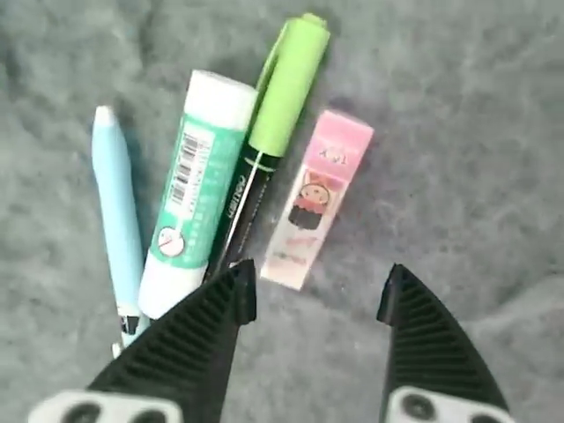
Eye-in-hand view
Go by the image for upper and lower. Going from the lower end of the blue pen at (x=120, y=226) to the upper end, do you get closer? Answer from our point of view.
Yep
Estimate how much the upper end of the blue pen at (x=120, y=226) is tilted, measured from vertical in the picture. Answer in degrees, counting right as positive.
-6
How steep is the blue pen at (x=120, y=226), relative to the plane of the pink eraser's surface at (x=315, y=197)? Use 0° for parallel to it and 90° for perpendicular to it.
1°
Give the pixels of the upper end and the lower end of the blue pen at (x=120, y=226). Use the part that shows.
(x=106, y=106) and (x=133, y=345)
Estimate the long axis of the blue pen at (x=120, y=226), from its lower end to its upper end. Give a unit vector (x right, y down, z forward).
(0.03, -0.94, -0.33)
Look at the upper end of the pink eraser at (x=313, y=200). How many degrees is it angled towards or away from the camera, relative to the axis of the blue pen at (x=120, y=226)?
Away by 1°
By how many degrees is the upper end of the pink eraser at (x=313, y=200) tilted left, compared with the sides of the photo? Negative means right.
-22
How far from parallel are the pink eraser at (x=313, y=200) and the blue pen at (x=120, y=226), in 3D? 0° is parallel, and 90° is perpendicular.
17°
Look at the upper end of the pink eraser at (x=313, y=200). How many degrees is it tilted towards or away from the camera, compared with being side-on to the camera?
Towards by 17°
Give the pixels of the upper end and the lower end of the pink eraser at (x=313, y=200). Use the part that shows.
(x=347, y=114) and (x=280, y=284)
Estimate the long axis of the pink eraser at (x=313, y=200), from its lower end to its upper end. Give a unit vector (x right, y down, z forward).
(0.33, -0.89, -0.33)
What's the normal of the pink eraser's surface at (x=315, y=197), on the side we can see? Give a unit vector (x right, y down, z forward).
(-0.03, 0.34, -0.94)
